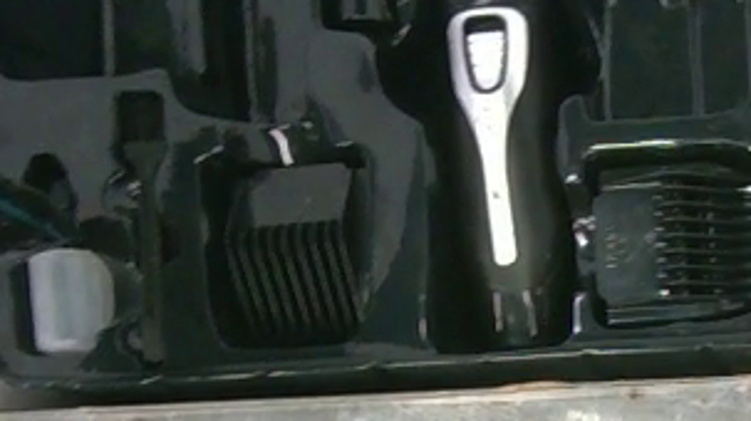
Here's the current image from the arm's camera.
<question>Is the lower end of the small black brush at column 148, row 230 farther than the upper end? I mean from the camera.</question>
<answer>No.</answer>
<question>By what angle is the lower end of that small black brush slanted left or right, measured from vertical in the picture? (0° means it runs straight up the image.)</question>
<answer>Right by 3°.</answer>
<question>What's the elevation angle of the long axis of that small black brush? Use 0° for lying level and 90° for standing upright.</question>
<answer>1°.</answer>
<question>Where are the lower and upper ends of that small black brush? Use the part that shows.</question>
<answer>column 155, row 362 and column 140, row 90</answer>
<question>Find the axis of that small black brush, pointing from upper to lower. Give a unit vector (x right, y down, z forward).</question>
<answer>x=0.01, y=0.96, z=-0.27</answer>
